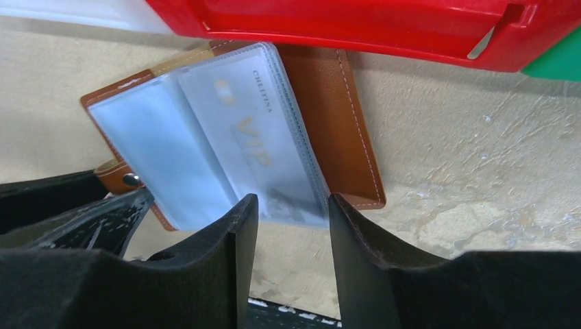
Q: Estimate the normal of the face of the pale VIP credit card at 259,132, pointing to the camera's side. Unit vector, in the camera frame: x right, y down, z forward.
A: [-0.29, 0.51, -0.81]
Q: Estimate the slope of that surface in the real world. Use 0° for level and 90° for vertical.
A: 3 degrees
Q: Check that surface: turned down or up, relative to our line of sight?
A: down
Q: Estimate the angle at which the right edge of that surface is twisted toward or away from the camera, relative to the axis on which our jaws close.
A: 16 degrees toward the camera
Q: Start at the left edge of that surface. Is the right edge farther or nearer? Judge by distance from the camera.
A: nearer
